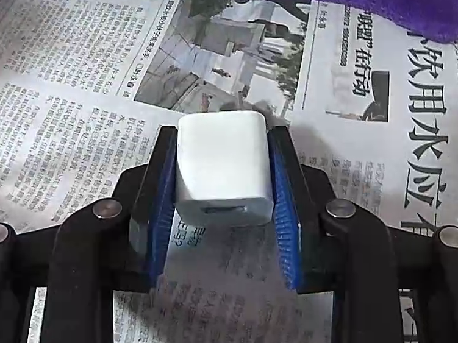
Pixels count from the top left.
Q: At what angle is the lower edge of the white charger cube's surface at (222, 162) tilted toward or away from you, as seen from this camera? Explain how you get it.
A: Normal (right, down, forward): x=-0.08, y=-0.32, z=-0.95
Result: Toward by 20 degrees
